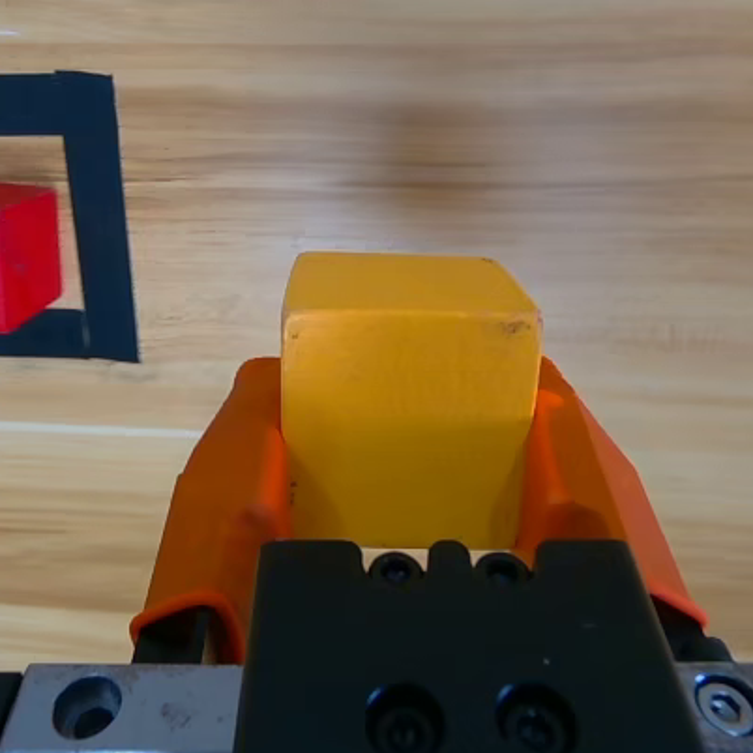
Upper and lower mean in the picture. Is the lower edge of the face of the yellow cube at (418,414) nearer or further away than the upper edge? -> further away
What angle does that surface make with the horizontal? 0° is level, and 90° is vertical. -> 7 degrees
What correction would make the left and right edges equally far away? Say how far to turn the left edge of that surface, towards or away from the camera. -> turn it 6 degrees away from the camera
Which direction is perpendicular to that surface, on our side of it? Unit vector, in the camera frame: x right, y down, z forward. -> x=0.04, y=0.37, z=-0.93
